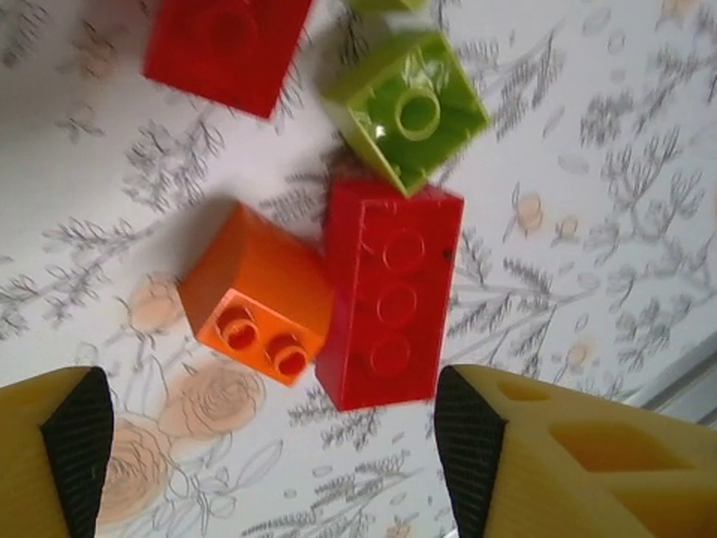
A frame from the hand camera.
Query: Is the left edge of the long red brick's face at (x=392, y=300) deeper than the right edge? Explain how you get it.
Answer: Normal (right, down, forward): [0.40, 0.37, -0.84]
Result: no
